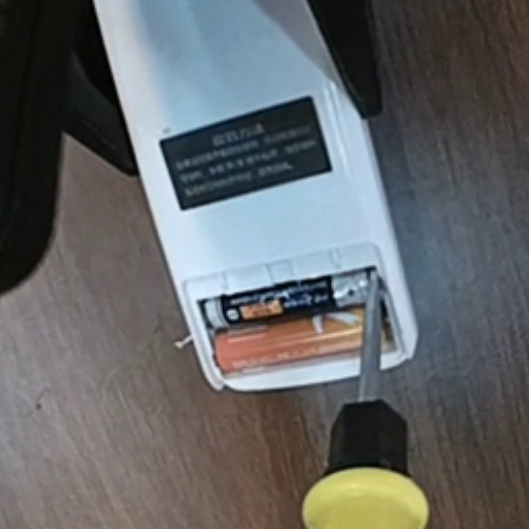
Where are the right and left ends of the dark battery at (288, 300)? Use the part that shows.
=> (371, 285) and (205, 315)
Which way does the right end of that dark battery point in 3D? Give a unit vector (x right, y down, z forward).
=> x=0.95, y=-0.18, z=-0.27
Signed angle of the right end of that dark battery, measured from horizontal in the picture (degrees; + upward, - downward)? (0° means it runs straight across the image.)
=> 10
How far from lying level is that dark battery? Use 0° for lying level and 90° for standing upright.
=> 17 degrees
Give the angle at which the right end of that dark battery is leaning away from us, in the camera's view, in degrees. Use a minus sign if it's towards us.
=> -14
